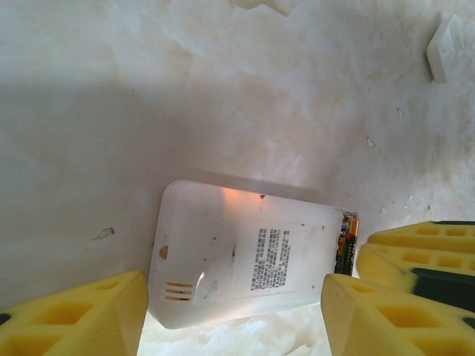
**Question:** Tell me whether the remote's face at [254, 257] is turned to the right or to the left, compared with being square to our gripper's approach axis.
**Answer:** To the right

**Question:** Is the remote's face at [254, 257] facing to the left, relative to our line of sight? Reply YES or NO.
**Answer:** NO

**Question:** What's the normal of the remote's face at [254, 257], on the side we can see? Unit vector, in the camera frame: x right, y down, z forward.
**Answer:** [0.61, 0.04, -0.79]

